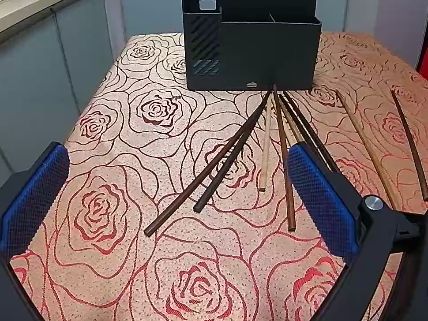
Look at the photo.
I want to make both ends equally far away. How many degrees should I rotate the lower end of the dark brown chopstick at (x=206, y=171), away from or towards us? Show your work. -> Ends: lower (x=145, y=234); upper (x=262, y=104)
Axis, upper to lower (right, down, forward): (-0.53, 0.61, -0.59)
Result: turn it 37 deg away from us
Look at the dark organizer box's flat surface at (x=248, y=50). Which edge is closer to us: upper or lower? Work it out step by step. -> Normal (right, down, forward): (-0.03, 0.73, -0.68)
Result: upper
